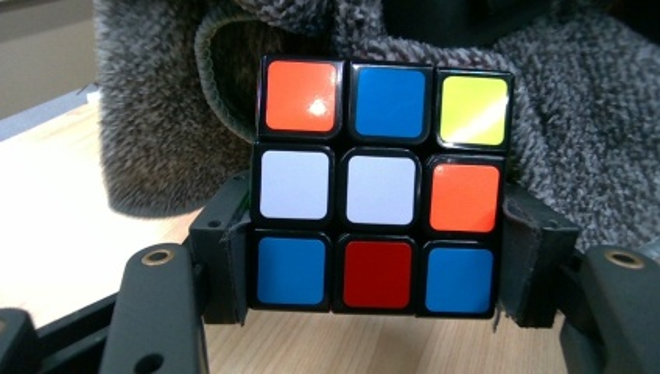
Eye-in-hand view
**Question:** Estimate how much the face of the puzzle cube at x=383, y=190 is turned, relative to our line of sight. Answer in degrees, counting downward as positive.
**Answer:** 5

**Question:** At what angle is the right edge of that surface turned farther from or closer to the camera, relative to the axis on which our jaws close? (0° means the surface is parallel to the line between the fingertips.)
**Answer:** closer by 1 deg

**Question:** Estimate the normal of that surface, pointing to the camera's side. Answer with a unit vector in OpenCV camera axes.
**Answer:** [-0.01, 0.07, -1.00]

